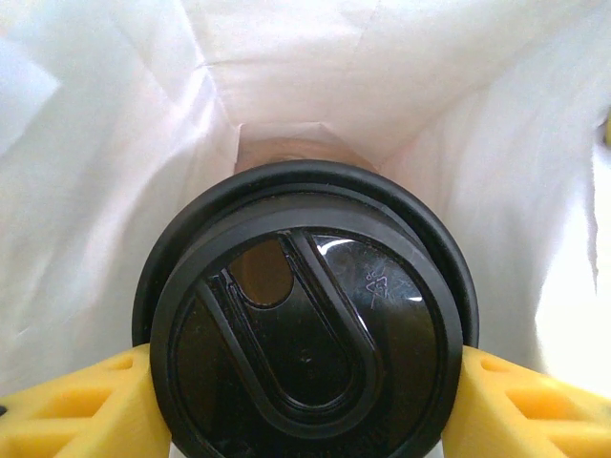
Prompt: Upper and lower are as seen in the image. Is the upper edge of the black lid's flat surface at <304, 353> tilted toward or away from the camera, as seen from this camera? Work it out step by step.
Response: Normal (right, down, forward): [0.02, 0.08, -1.00]
Result: Toward

